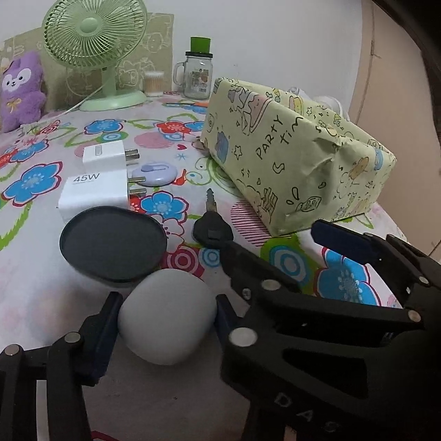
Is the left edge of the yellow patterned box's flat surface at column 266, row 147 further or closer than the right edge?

Further

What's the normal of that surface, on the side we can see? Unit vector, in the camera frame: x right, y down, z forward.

(-0.89, 0.13, -0.44)

